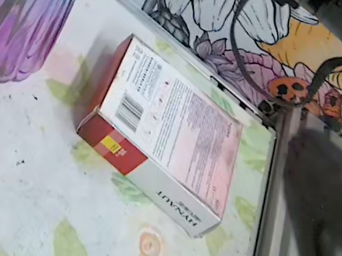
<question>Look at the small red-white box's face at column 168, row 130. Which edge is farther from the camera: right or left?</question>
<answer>Right</answer>
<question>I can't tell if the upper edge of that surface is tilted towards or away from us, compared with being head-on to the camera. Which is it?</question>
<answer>Away</answer>
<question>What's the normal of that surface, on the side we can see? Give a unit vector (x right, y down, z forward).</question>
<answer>(0.55, -0.41, -0.73)</answer>
